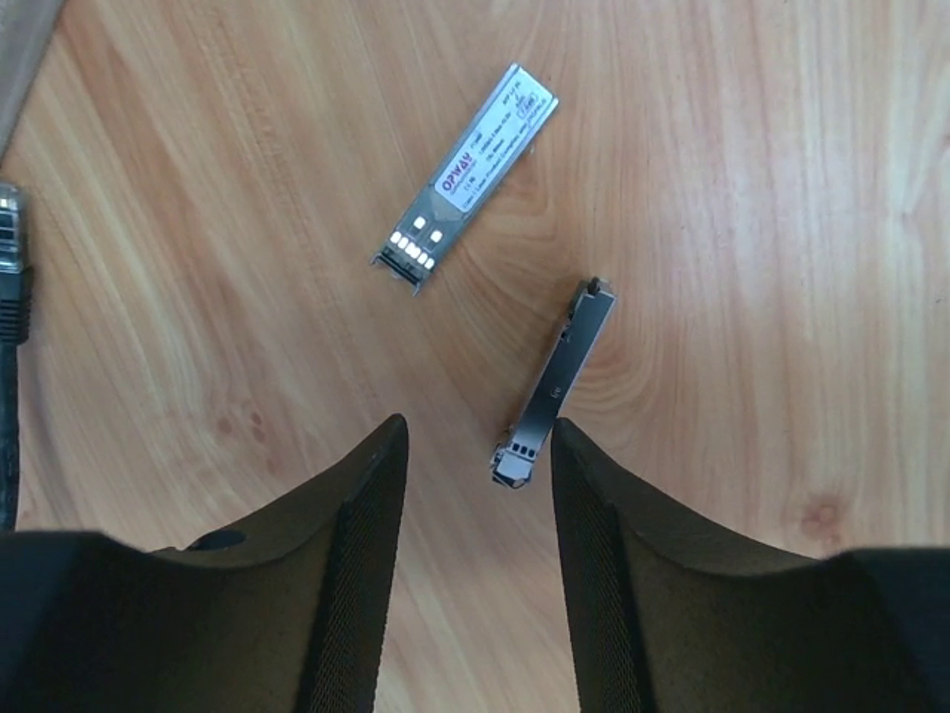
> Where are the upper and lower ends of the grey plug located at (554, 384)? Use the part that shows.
(605, 282) and (502, 485)
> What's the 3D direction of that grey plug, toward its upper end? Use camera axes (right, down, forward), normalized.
[0.37, -0.85, -0.37]
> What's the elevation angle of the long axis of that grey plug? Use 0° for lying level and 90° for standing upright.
1 degree
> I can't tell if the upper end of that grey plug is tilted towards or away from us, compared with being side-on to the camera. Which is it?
towards us
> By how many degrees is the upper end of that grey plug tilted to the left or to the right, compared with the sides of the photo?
to the right by 27 degrees
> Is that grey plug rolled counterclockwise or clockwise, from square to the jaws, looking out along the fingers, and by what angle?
clockwise by 24 degrees
